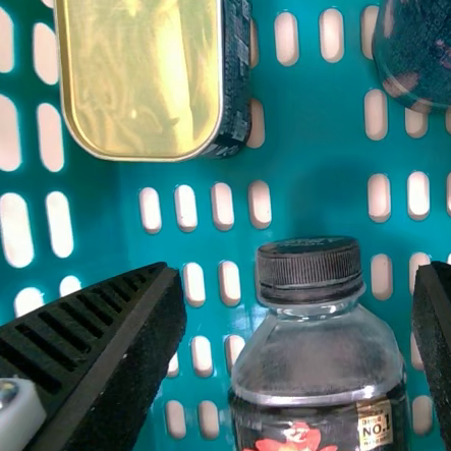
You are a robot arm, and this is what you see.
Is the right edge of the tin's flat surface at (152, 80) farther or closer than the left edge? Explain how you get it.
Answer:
Normal (right, down, forward): (-0.29, 0.06, -0.95)
Result: closer
